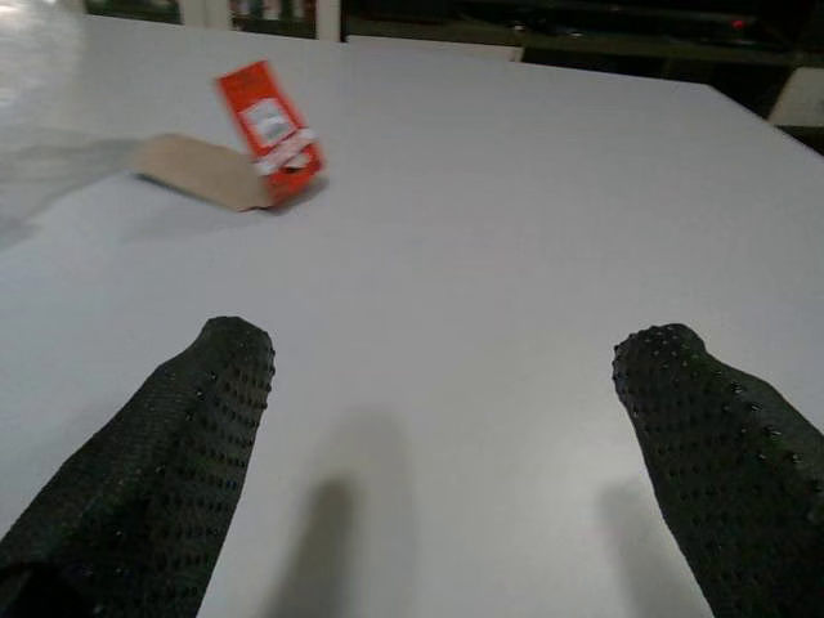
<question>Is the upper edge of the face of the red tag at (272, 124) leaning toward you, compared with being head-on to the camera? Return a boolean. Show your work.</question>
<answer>Normal (right, down, forward): x=0.74, y=-0.09, z=-0.66
Result: False</answer>
